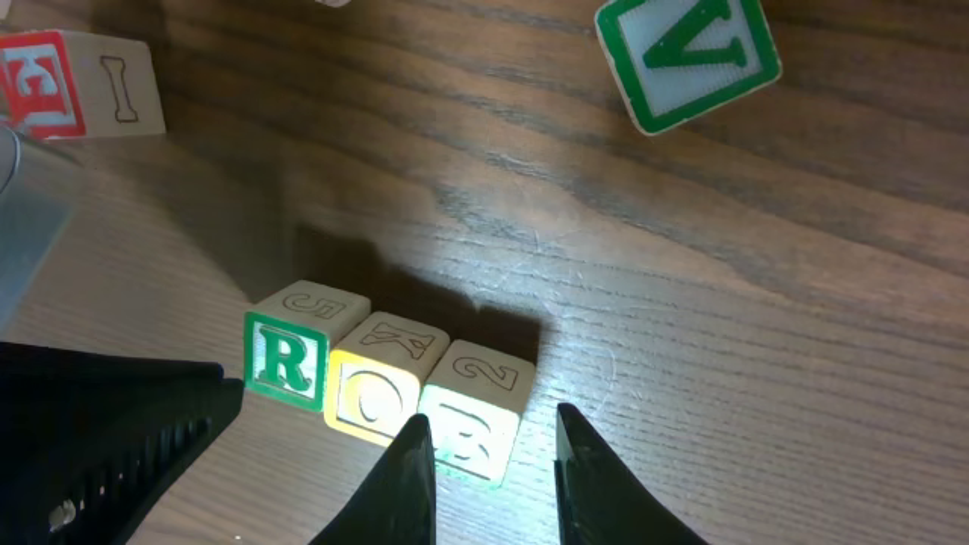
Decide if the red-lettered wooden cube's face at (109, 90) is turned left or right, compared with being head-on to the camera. right
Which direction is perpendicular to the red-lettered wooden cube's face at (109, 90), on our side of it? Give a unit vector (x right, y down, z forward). (0.98, 0.03, -0.20)
